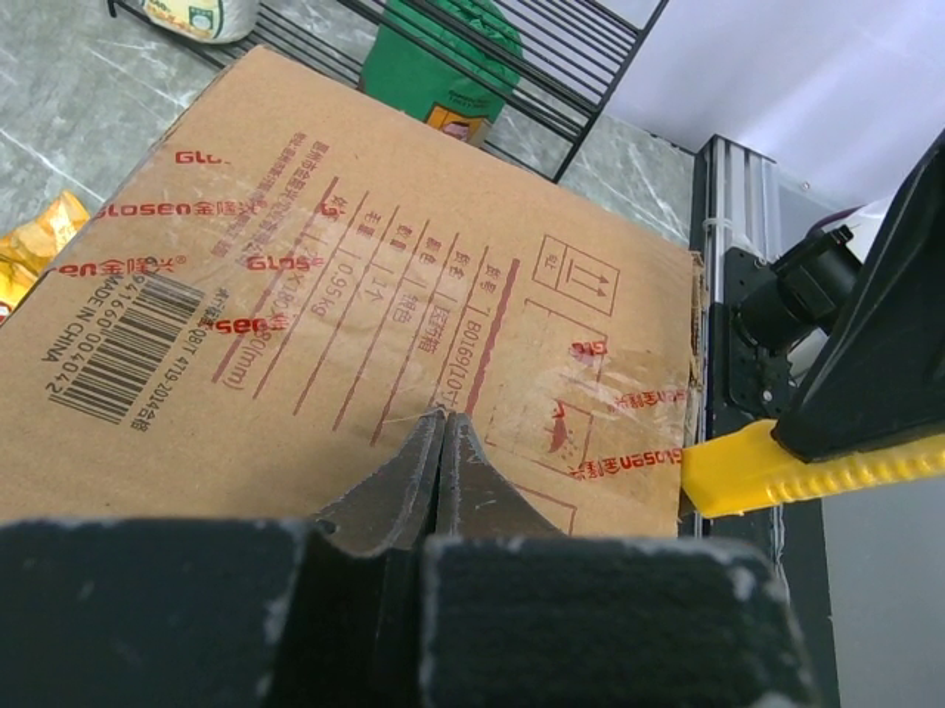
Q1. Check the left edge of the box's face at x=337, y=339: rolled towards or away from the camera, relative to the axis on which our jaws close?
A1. Towards the camera.

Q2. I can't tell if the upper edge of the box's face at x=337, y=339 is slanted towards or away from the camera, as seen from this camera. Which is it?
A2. Away from the camera.

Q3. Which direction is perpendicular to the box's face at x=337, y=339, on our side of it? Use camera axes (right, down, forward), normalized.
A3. x=0.32, y=-0.42, z=-0.85

